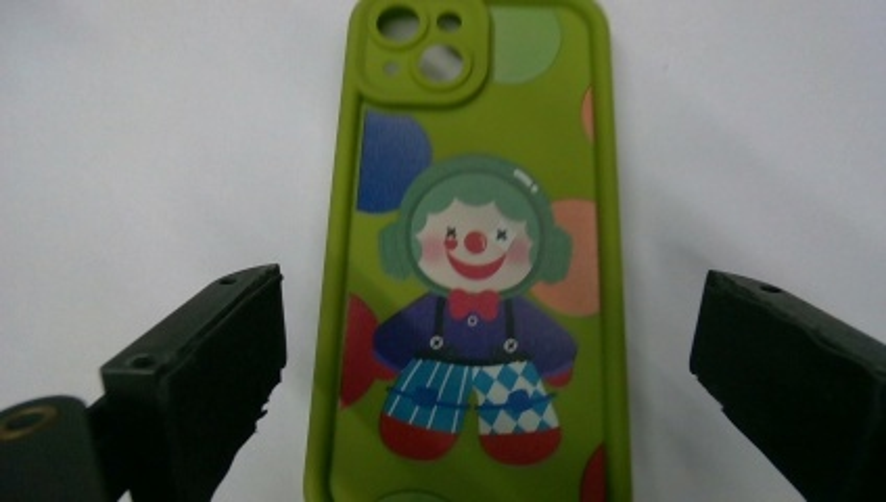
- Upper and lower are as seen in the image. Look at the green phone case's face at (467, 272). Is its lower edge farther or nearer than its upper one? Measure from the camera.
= Nearer
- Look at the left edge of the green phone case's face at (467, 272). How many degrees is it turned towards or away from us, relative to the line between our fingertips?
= Away by 2 deg
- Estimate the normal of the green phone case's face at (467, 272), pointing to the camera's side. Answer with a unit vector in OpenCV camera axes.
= [-0.03, -0.23, -0.97]
